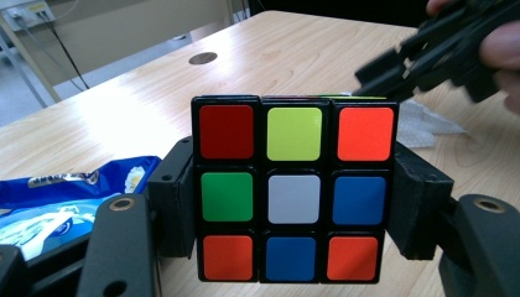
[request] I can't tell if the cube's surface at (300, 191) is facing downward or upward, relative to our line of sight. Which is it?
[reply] Down.
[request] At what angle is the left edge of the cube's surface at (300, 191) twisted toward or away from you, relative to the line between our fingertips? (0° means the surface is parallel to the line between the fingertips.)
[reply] Away by 2°.
